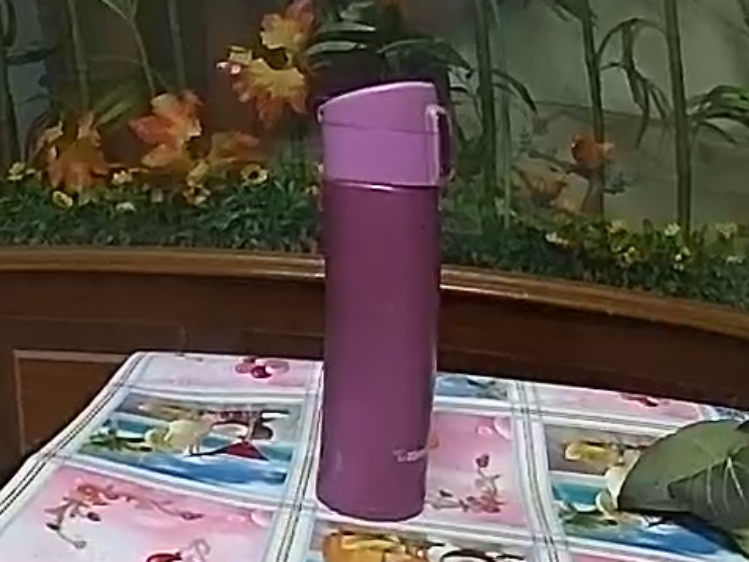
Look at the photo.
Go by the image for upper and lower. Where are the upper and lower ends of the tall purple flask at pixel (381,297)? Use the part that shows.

(384,77) and (358,517)

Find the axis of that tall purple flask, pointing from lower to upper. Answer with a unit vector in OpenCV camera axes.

x=0.09, y=-0.98, z=-0.18

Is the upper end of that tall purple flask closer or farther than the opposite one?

Closer.

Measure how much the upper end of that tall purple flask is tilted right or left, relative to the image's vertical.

Right by 3°.

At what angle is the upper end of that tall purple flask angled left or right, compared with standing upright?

Left by 1°.

